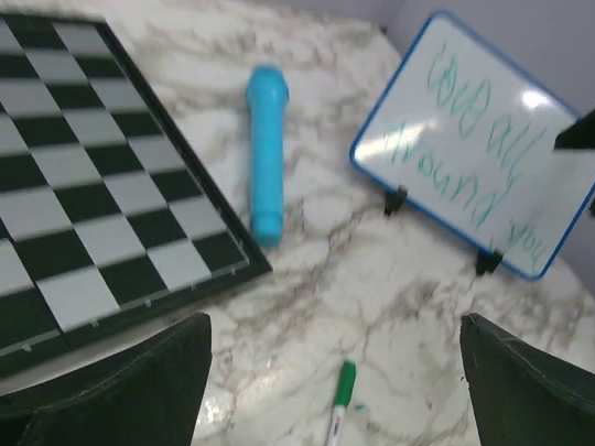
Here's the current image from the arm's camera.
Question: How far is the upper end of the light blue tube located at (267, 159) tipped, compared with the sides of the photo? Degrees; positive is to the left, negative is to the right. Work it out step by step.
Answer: Ends: upper (268, 65); lower (265, 246)
Result: -1

